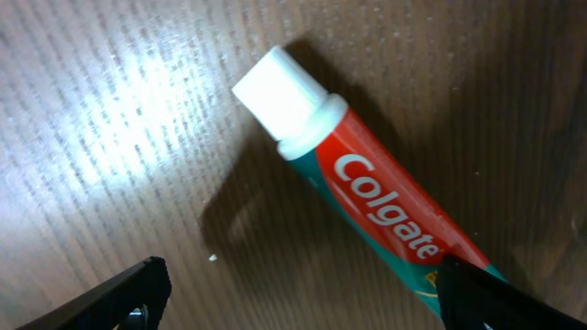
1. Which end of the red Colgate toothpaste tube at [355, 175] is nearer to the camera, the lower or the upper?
the upper end
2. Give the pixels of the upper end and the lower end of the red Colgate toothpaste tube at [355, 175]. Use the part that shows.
[256, 65] and [470, 303]
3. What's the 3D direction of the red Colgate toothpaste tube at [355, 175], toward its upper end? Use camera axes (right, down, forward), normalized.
(-0.67, -0.70, -0.25)
